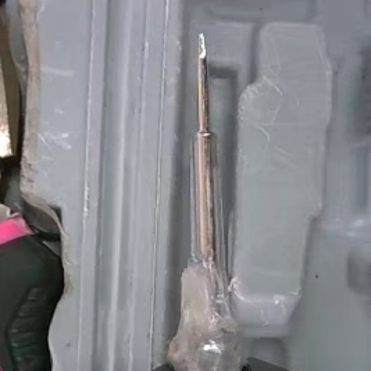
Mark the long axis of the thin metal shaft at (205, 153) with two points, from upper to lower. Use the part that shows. (202, 35) and (207, 259)
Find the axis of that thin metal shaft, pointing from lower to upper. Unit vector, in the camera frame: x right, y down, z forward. x=-0.02, y=-0.93, z=0.38
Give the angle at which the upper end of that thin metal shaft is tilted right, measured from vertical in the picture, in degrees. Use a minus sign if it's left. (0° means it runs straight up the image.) -1
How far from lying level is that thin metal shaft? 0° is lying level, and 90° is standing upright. 6 degrees
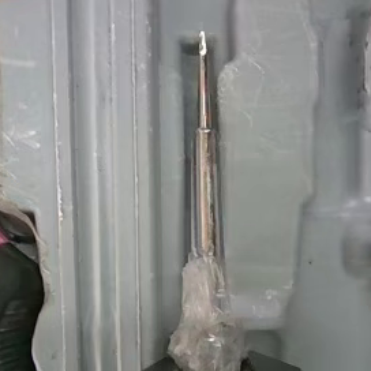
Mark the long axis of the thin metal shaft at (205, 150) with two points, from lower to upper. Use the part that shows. (205, 255) and (205, 31)
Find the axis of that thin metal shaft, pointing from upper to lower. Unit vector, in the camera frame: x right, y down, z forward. x=0.00, y=0.96, z=-0.27
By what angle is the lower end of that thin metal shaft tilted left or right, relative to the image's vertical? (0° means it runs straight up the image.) 0 degrees
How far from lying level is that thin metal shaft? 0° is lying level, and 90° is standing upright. 3 degrees
